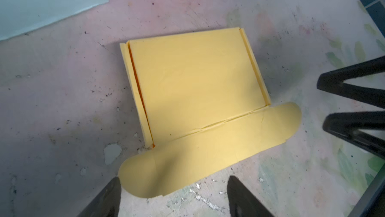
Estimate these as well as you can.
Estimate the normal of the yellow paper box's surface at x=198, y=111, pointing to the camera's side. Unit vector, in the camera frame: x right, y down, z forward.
[0.35, -0.18, -0.92]

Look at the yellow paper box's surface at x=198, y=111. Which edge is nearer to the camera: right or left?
The left edge

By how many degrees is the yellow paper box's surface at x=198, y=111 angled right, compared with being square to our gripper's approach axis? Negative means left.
16

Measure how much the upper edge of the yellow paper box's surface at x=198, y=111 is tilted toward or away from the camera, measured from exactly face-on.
10 degrees away from the camera

